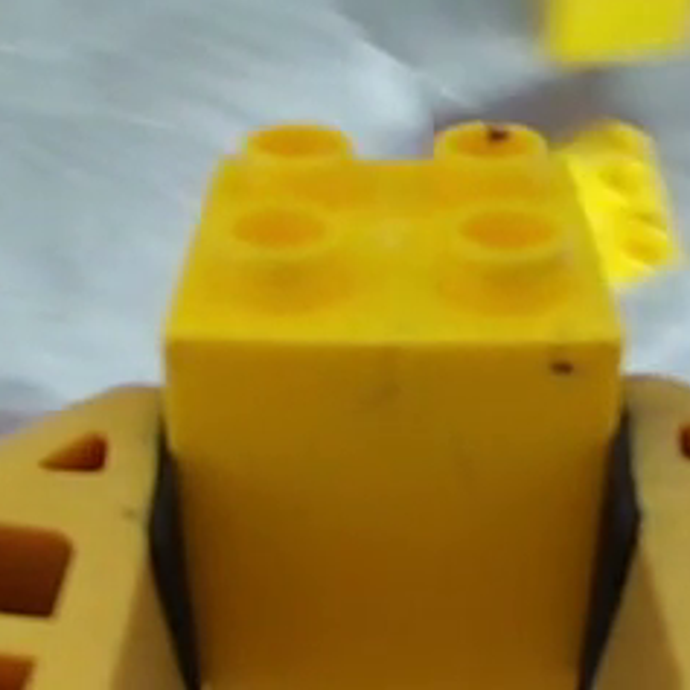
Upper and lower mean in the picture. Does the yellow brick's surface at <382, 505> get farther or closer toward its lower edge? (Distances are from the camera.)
farther
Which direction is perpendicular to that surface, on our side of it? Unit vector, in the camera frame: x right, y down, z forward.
[-0.02, 0.49, -0.87]
